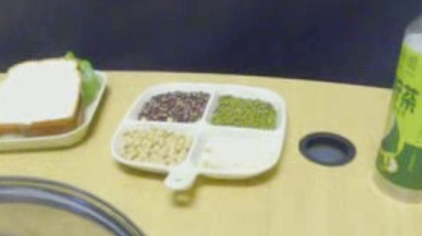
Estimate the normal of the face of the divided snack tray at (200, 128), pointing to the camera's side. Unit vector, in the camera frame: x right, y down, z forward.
x=-0.02, y=-0.84, z=-0.54
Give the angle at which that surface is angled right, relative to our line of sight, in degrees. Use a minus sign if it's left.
-3
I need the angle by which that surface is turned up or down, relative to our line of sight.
56° up
